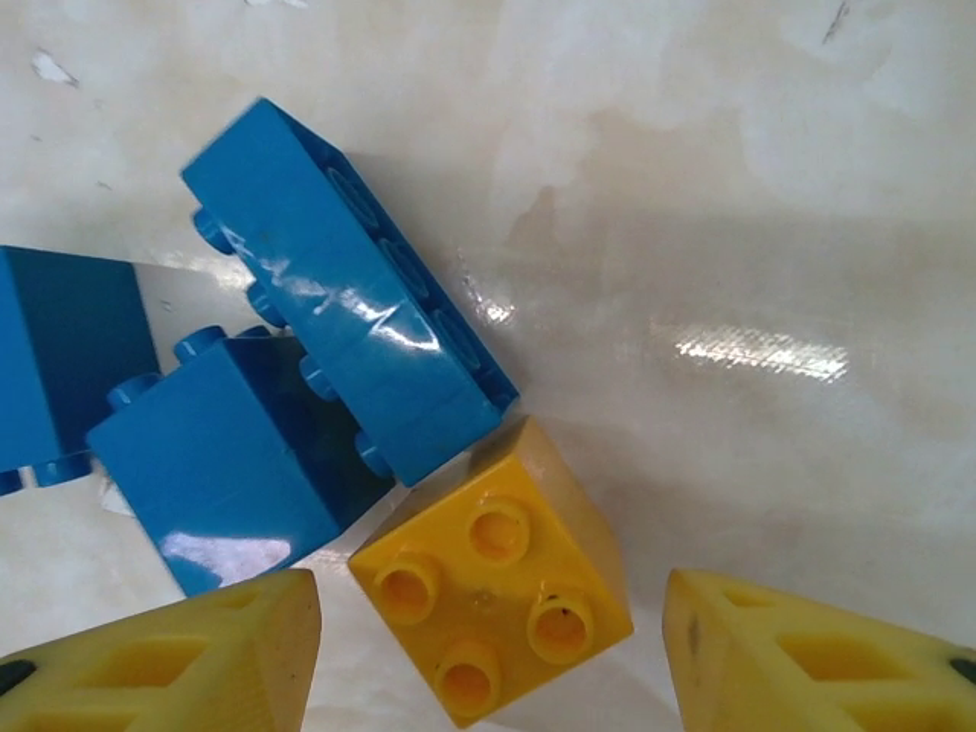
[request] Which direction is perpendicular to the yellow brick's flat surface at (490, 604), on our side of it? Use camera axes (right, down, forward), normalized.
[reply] [-0.10, 0.10, -0.99]
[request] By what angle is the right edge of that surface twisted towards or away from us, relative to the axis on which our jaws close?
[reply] Towards by 6°.
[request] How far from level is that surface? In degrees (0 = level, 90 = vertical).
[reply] 3°.
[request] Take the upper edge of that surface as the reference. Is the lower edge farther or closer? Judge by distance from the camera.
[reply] Farther.
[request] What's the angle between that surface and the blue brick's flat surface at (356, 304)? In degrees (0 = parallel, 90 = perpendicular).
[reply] 2°.
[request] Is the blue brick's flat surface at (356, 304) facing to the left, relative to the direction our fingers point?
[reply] Yep.
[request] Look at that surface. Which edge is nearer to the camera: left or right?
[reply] Right.
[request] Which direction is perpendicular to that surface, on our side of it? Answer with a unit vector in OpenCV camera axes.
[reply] [-0.13, 0.12, -0.98]
